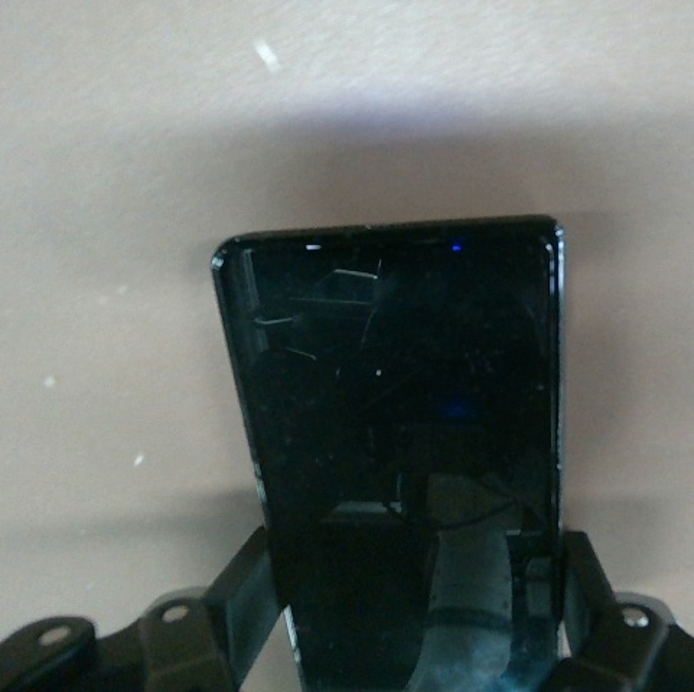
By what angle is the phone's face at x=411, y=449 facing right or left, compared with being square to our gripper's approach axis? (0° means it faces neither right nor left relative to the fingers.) 2° left
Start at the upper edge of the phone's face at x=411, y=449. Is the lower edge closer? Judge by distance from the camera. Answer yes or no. no
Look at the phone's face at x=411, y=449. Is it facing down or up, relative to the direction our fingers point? down
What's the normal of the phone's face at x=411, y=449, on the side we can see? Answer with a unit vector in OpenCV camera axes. [-0.22, 0.31, -0.93]
